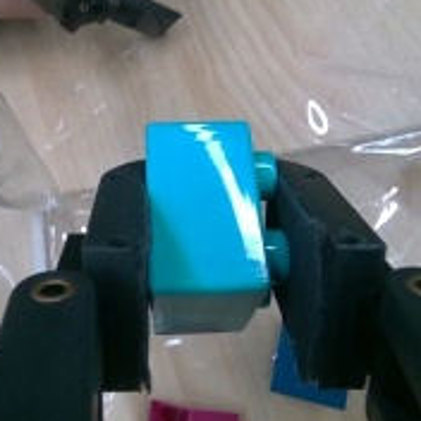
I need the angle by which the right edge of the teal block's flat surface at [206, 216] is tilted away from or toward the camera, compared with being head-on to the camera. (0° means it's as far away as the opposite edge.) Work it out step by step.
Normal (right, down, forward): [0.08, -0.45, -0.89]
Result: 5° away from the camera
